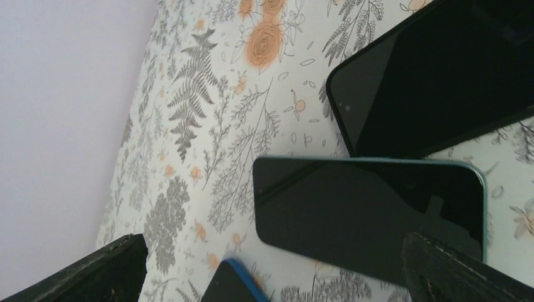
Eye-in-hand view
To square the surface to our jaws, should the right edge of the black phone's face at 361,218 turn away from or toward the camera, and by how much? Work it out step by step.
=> Normal (right, down, forward): (-0.68, -0.03, -0.73)
Line between the fingertips: (1.00, -0.01, -0.03)
Result: Turn it away from the camera by 41°
